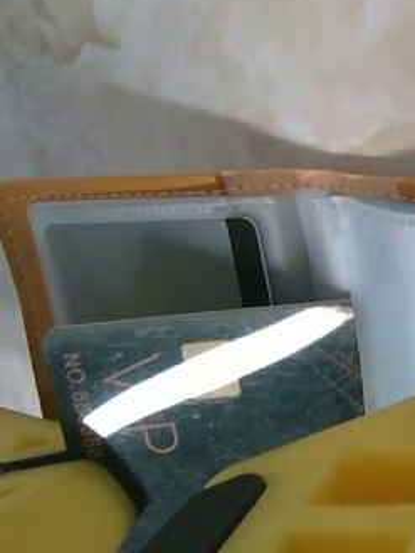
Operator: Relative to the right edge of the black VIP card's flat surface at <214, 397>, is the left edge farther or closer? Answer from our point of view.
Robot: Farther.
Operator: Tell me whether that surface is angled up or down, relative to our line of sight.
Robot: Down.
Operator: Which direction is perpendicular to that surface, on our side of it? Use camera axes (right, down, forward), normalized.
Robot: x=-0.34, y=0.39, z=-0.86
